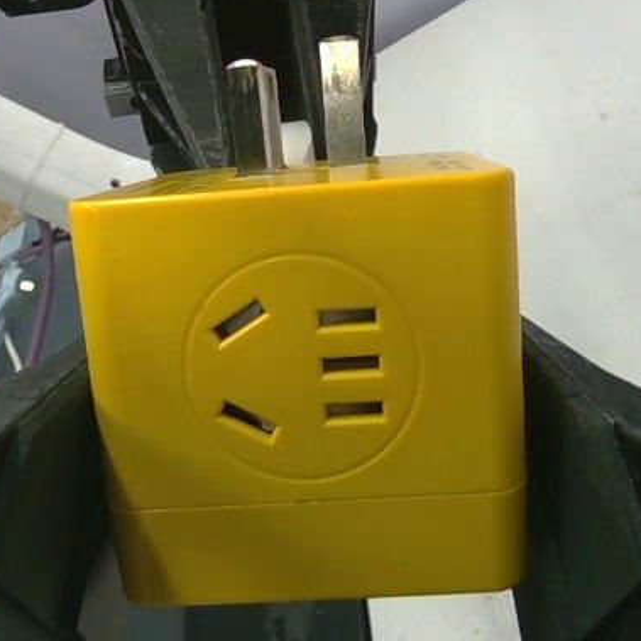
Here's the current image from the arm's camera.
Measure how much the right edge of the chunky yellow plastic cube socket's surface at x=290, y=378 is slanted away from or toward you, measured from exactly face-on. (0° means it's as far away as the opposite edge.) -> Toward me by 6°
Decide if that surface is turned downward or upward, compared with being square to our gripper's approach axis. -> Upward
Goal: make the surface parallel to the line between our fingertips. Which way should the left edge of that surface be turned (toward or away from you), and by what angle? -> Turn it toward me by 2°
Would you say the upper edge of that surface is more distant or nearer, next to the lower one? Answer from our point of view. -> Nearer
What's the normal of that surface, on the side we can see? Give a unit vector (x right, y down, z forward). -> x=-0.06, y=0.25, z=-0.97
